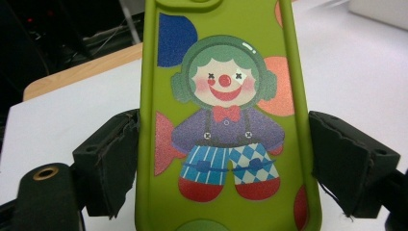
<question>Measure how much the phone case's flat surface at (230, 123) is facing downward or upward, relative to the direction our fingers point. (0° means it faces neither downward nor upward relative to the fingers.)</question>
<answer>30° upward.</answer>
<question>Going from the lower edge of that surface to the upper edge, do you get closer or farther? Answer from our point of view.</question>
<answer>Farther.</answer>
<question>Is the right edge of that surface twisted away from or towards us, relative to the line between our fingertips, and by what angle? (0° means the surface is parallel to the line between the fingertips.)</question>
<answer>2° away from us.</answer>
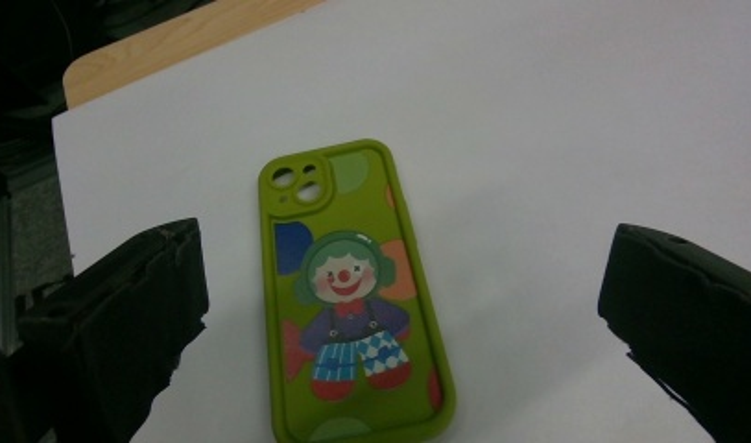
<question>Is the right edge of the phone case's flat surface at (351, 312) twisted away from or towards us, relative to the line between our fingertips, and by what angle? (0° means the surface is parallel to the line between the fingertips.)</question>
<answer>7° towards us.</answer>
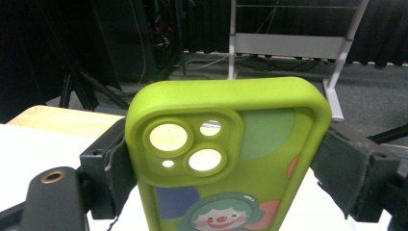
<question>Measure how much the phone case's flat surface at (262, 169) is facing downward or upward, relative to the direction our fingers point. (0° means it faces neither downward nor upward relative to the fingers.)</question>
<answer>14° downward.</answer>
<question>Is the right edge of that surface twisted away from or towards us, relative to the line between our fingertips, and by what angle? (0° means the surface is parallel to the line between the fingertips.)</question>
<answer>6° away from us.</answer>
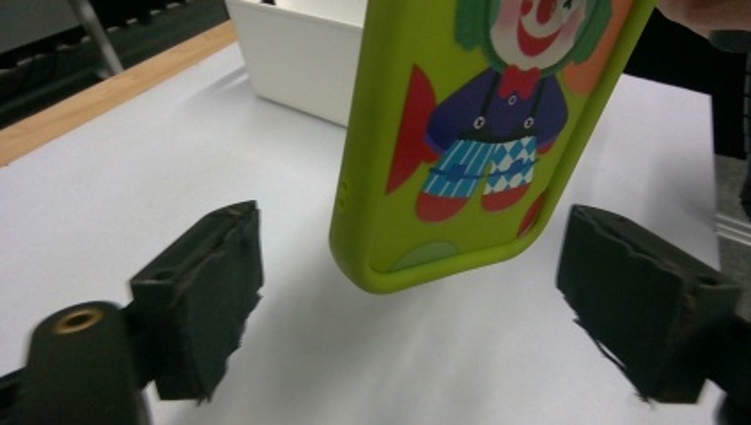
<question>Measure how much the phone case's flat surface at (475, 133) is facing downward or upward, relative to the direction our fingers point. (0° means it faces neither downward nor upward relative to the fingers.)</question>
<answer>19° downward.</answer>
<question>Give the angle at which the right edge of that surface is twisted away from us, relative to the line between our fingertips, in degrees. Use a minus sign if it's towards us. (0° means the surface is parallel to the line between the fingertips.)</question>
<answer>30</answer>
